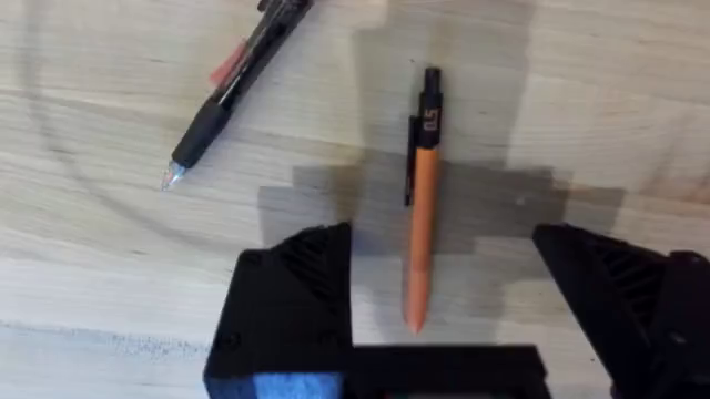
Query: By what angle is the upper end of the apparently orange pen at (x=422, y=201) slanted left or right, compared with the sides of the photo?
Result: 3 degrees right
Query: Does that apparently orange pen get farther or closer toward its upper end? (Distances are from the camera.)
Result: closer
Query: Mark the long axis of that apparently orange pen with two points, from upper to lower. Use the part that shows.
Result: (x=428, y=68) and (x=416, y=333)
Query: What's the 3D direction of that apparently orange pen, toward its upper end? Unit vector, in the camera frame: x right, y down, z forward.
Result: [-0.04, -0.88, -0.47]
